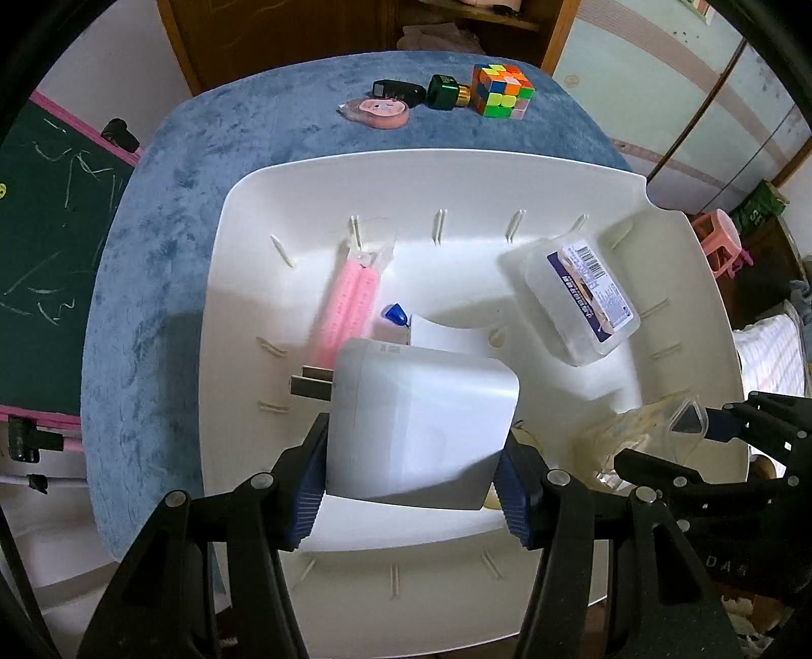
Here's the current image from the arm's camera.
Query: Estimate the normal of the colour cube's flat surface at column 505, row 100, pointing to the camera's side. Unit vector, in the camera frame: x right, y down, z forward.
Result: (0.20, 0.93, -0.30)
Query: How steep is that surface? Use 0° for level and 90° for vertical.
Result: 90°
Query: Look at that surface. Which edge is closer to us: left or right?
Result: the left edge
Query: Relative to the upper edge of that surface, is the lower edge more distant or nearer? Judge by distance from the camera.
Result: more distant
